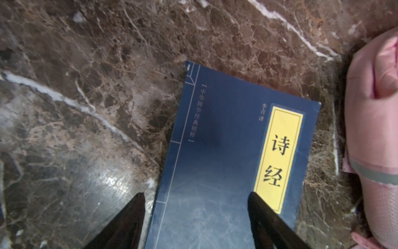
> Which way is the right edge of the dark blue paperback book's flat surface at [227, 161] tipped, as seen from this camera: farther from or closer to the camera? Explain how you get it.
Normal (right, down, forward): (0.14, 0.04, -0.99)
Result: farther from the camera
